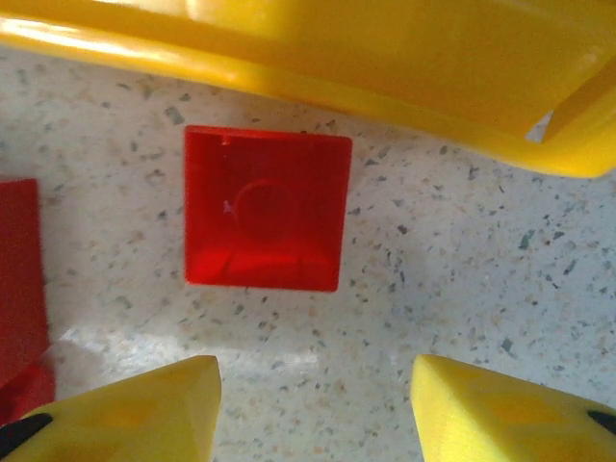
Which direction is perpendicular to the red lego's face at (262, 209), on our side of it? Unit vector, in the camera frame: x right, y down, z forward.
(0.05, 0.23, -0.97)

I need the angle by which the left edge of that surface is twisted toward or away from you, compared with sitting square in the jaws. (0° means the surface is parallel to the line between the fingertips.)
toward me by 4 degrees

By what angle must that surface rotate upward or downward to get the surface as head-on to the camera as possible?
turn it upward by 10 degrees

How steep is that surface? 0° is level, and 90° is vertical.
1 degree

